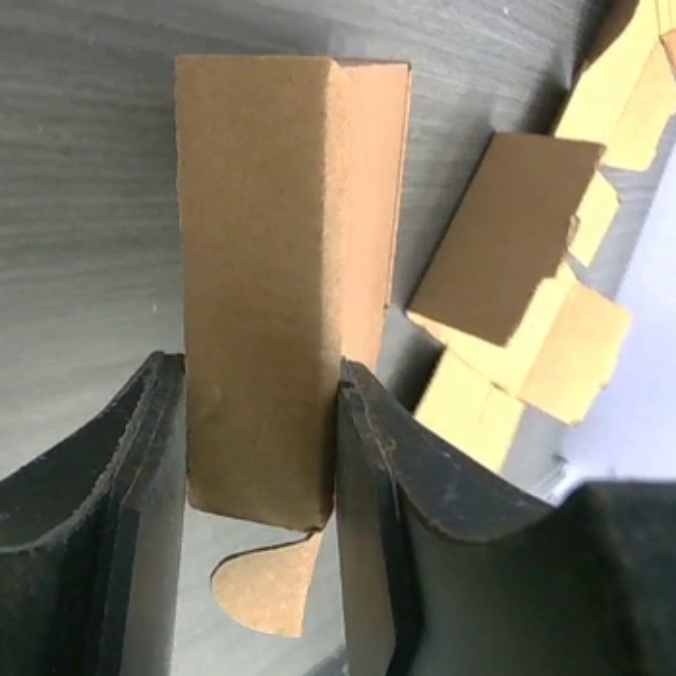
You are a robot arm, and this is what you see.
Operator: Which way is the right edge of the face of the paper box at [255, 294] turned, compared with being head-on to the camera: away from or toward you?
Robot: Toward me
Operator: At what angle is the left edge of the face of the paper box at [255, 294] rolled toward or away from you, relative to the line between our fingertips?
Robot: Away from me by 12°
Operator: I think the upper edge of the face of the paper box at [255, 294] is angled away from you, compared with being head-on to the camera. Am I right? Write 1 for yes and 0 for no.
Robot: 0
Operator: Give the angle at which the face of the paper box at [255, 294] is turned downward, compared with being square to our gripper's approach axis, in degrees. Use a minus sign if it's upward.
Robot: -37
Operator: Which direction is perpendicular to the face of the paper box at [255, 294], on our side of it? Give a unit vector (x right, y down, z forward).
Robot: x=-0.11, y=0.30, z=-0.95
